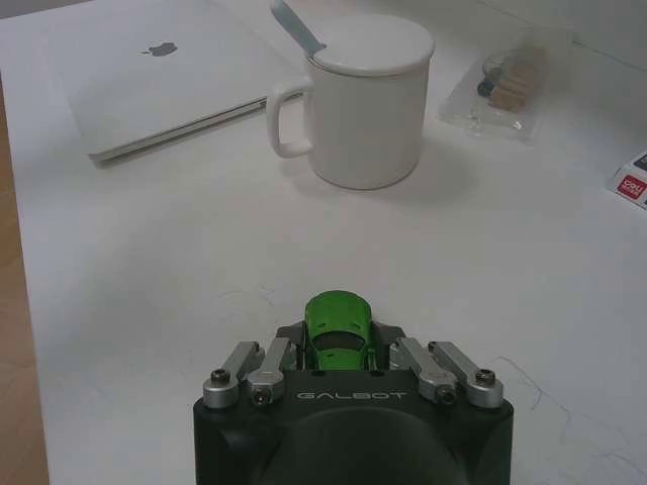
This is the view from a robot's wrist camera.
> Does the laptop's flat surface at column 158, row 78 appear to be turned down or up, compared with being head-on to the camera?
Up
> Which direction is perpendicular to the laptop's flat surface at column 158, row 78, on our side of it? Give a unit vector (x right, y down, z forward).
x=-0.03, y=-0.63, z=-0.78
